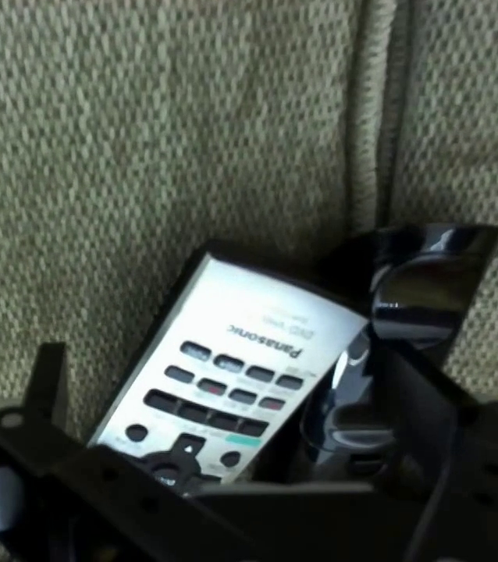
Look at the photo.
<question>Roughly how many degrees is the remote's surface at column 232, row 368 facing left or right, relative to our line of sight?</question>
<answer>right by 13 degrees</answer>
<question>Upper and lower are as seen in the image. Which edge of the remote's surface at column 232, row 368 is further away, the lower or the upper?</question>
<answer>lower</answer>
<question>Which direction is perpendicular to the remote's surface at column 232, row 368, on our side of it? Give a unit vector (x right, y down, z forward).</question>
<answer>[0.21, 0.46, -0.86]</answer>
